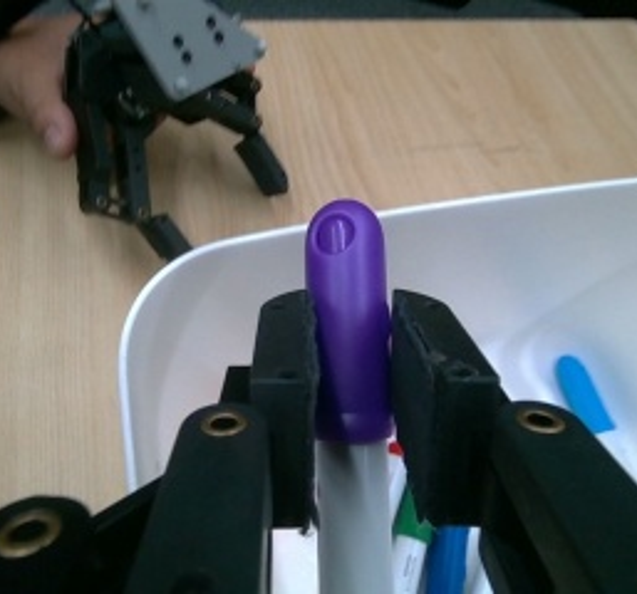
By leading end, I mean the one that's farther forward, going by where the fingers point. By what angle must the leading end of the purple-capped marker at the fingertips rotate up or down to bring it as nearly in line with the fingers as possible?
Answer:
turn it down by 60 deg
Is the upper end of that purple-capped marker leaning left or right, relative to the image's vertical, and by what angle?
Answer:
left by 3 deg
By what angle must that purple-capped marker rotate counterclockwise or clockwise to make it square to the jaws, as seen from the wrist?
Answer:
turn it clockwise by 3 deg
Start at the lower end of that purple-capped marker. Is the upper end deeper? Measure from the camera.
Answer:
yes
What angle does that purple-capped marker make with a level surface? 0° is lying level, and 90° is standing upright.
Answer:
17 deg
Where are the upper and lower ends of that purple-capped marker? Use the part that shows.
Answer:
column 342, row 199 and column 356, row 442
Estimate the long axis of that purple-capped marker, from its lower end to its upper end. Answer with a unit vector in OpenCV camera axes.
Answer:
(-0.04, -0.98, 0.21)
